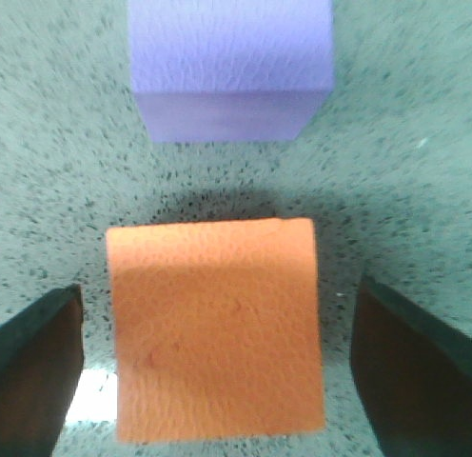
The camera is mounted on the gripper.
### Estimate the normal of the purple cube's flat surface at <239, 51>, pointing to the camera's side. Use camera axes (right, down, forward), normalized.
x=0.05, y=-0.01, z=-1.00

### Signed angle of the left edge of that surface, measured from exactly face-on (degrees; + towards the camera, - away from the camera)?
4

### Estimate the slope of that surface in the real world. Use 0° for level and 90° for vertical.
2 degrees

